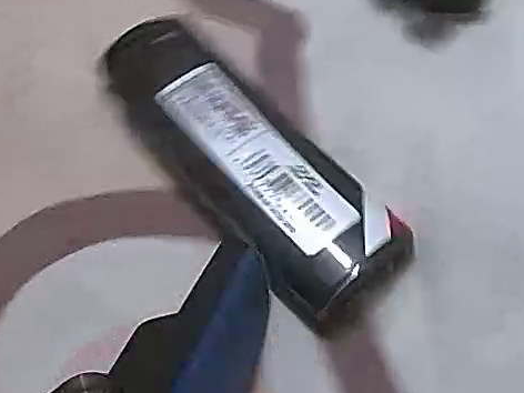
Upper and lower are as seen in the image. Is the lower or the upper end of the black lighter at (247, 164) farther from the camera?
upper

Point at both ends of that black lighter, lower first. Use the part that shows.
(376, 291) and (127, 30)

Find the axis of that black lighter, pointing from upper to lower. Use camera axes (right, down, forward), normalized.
[0.61, 0.63, -0.48]

